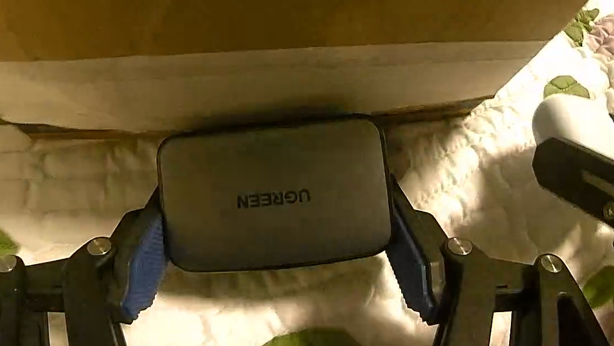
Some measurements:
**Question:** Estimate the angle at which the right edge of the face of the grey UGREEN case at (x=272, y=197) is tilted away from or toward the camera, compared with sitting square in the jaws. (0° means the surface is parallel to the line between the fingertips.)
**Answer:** 3 degrees toward the camera

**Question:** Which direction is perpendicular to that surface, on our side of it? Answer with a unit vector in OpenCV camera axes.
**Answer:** x=0.04, y=-0.02, z=-1.00

